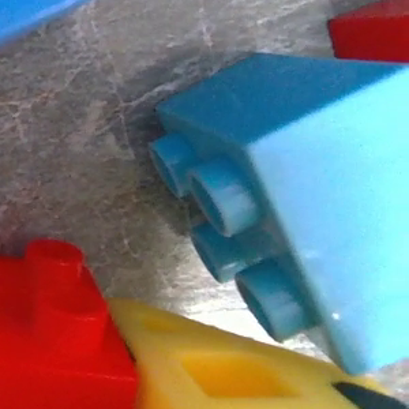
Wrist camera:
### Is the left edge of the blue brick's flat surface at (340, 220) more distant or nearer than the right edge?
Nearer

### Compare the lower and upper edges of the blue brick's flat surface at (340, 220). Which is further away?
The lower edge

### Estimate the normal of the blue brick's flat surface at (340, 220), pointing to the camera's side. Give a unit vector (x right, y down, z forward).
x=0.35, y=0.31, z=-0.88

